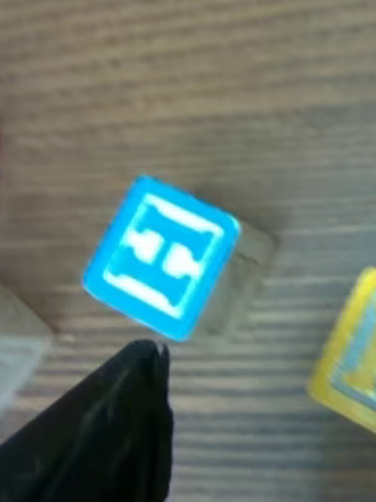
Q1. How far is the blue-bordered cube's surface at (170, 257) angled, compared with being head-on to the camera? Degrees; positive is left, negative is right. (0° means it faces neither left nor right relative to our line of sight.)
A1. 26

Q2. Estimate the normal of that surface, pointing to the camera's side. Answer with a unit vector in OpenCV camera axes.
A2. (-0.41, -0.17, -0.90)

